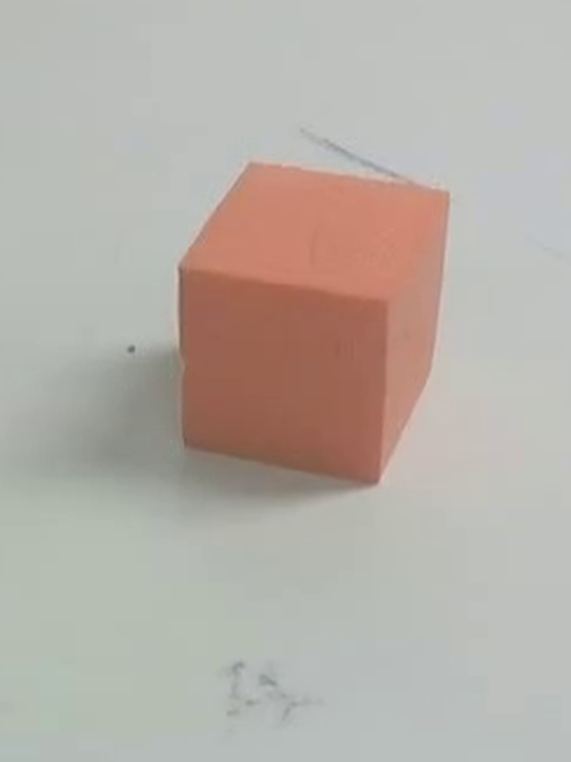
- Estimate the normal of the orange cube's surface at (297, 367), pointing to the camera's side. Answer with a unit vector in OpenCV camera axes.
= x=-0.32, y=0.53, z=-0.78
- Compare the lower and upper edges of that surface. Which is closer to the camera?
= the upper edge
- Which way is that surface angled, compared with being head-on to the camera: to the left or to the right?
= to the left
